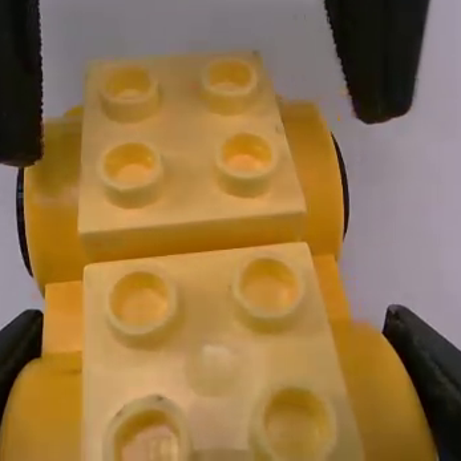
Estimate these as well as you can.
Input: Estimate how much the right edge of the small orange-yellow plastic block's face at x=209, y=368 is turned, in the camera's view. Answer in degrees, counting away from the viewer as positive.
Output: 0
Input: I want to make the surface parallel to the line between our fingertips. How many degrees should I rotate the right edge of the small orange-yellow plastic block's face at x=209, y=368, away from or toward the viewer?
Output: Turn it 1° toward the viewer.
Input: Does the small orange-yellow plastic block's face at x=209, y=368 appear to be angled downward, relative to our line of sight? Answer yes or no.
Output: No.
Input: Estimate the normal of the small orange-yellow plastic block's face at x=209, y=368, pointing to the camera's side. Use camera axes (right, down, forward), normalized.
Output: (0.04, -0.48, -0.88)
